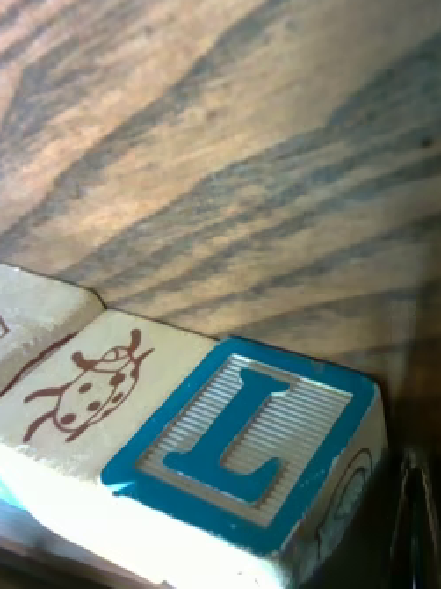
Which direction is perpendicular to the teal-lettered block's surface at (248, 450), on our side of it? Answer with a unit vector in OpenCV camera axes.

x=-0.30, y=-0.71, z=-0.64

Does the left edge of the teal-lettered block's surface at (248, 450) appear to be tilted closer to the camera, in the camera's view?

No

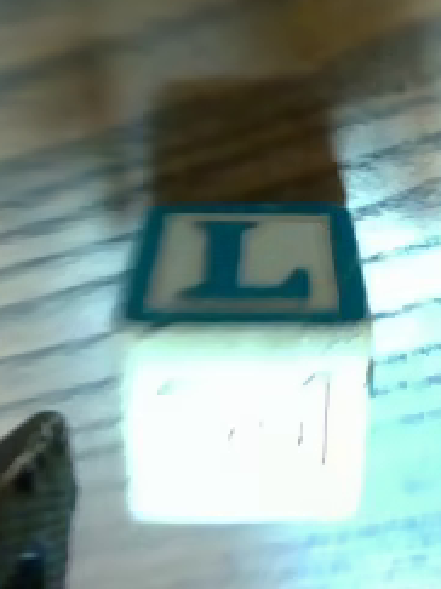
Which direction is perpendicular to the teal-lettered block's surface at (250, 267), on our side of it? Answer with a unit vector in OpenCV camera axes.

x=-0.05, y=-0.80, z=-0.60

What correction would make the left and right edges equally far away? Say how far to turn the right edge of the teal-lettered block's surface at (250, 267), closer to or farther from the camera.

Turn it farther from the camera by 3 degrees

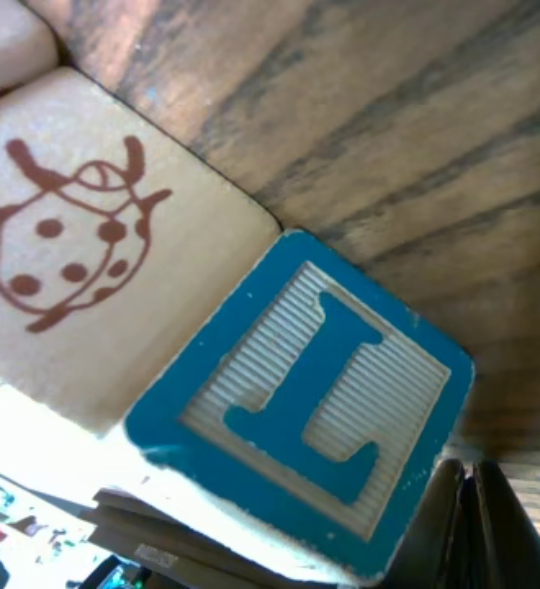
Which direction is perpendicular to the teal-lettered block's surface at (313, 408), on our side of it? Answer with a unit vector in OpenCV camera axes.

x=0.20, y=-0.27, z=-0.94

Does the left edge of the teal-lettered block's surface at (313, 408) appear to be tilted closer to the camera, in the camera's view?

Yes

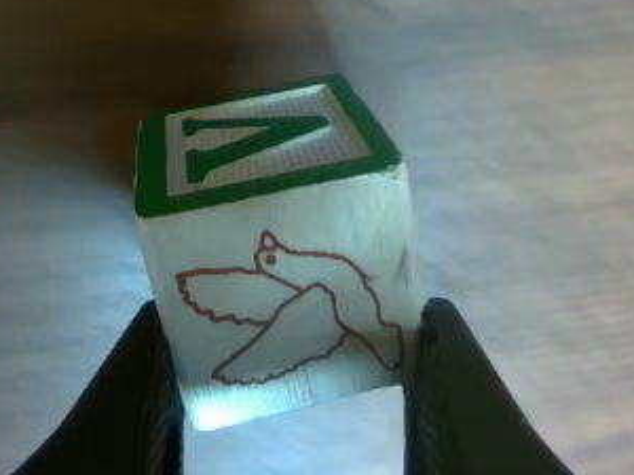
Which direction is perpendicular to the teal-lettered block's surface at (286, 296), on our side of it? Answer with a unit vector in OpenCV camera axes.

x=0.15, y=0.49, z=-0.86

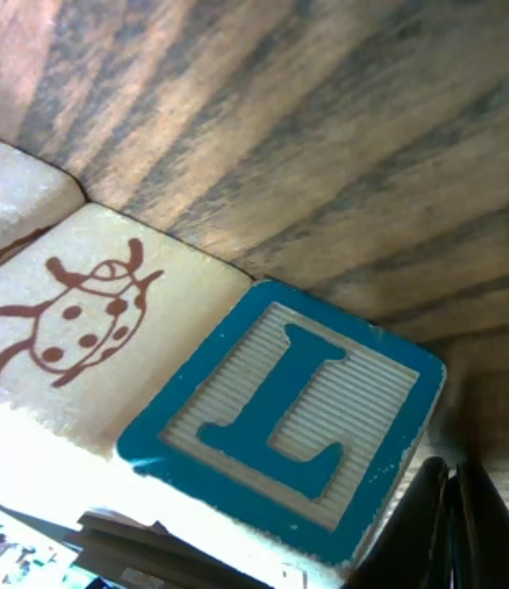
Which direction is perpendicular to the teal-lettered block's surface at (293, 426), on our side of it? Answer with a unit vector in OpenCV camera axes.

x=-0.09, y=-0.50, z=-0.86

